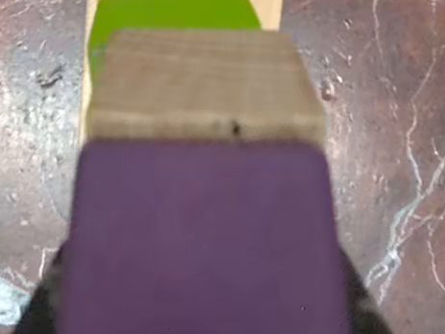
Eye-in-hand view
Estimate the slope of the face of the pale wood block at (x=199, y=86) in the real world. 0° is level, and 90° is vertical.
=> 81 deg.
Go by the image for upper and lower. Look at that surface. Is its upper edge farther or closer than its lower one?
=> Farther.
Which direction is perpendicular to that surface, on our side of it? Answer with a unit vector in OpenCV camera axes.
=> x=0.02, y=-0.78, z=-0.63
